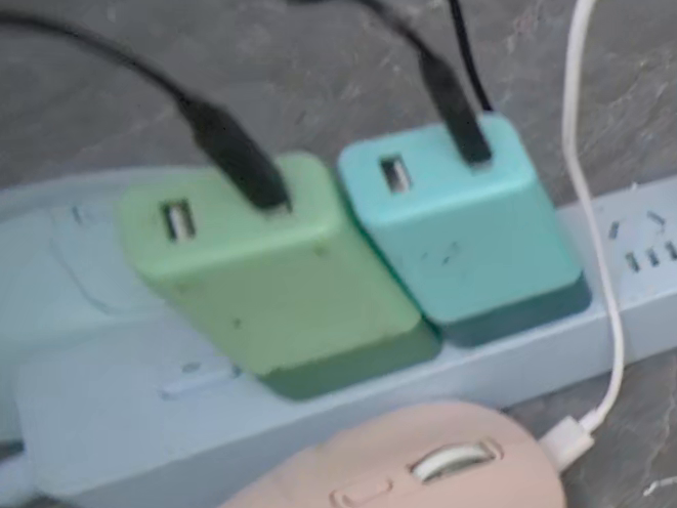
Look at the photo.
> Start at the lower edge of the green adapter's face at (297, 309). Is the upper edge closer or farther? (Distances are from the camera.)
Closer.
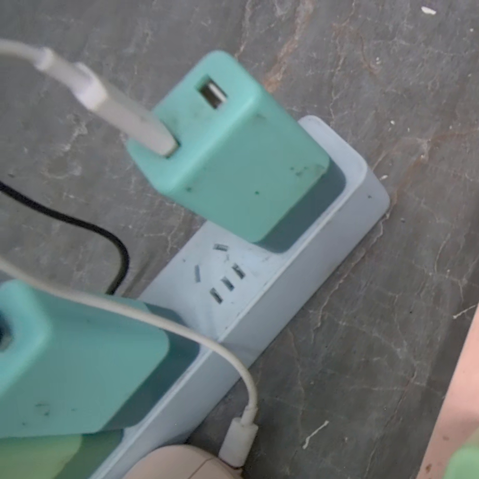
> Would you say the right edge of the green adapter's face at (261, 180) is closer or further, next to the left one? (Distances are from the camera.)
Further.
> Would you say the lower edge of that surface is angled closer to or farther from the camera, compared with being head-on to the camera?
Farther from the camera.
